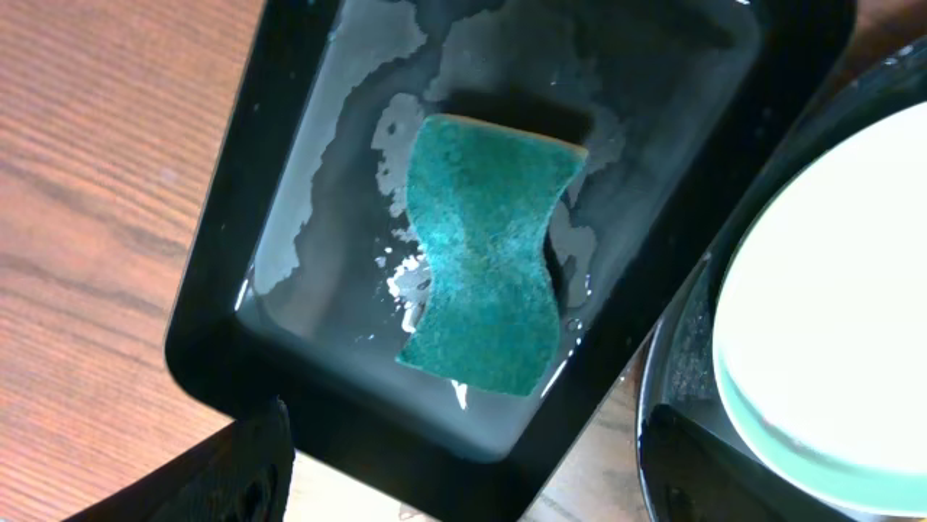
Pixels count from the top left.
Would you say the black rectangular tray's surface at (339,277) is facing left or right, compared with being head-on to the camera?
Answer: Left
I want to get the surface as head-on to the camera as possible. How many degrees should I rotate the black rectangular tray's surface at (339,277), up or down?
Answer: Turn it 20° up
